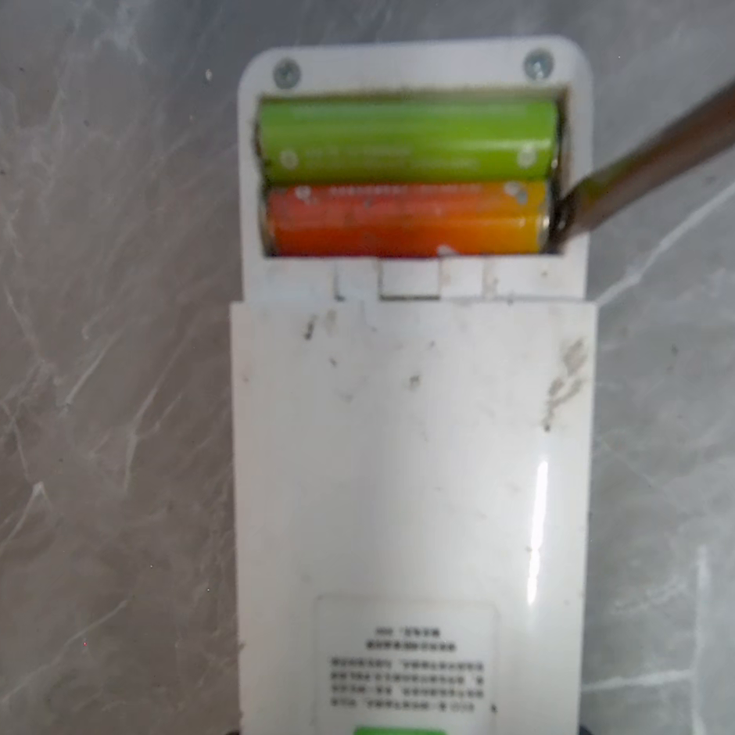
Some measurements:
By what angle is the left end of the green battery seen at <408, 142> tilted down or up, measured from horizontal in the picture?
1° up
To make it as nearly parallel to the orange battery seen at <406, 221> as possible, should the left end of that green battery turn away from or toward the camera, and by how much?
Turn it 1° toward the camera
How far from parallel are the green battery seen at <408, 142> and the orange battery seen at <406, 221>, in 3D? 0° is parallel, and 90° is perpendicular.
2°
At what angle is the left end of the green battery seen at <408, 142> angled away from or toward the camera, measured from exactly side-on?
7° away
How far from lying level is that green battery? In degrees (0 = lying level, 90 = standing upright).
13°
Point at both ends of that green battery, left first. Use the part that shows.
<257, 139> and <558, 144>
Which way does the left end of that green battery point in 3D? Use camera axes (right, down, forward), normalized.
[-0.98, -0.04, 0.17]
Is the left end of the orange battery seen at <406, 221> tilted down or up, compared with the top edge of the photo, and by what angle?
0°
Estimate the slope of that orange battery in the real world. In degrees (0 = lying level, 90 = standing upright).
13°
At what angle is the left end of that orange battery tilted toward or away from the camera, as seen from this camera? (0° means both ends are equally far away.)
6° away
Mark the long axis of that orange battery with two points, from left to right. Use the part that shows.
<263, 222> and <549, 220>
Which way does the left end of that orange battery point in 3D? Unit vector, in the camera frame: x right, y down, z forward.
[-0.99, -0.01, 0.17]
